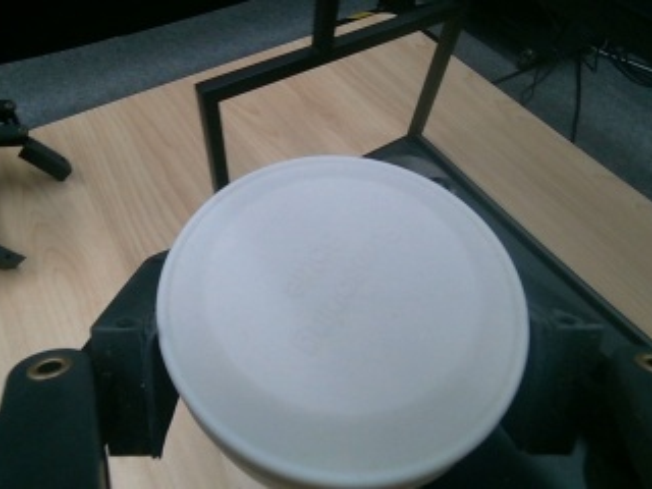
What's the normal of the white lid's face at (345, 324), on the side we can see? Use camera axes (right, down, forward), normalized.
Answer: (0.08, -0.54, -0.84)
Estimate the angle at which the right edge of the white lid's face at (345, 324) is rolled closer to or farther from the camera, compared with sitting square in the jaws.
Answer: Closer to the camera by 1°
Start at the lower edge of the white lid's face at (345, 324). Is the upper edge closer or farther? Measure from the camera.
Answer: Farther
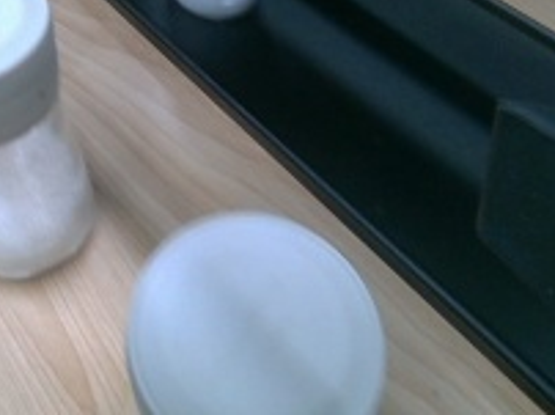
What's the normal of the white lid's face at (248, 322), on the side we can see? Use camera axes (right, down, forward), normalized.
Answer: (0.12, -0.52, -0.84)
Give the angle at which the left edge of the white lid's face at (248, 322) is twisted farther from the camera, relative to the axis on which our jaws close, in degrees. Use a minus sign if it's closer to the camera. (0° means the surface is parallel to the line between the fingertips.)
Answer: 2
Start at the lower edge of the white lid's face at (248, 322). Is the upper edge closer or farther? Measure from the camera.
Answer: Farther
